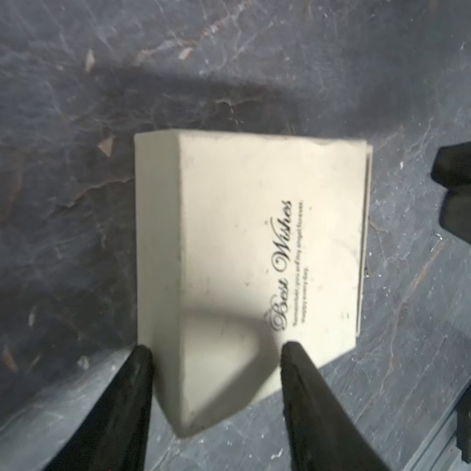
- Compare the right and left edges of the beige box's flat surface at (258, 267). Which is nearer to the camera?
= left
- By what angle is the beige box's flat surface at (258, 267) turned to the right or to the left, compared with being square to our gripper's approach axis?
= 34 degrees right
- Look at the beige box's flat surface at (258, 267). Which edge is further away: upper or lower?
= lower
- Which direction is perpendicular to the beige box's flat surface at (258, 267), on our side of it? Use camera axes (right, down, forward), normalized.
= [0.58, 0.19, -0.79]
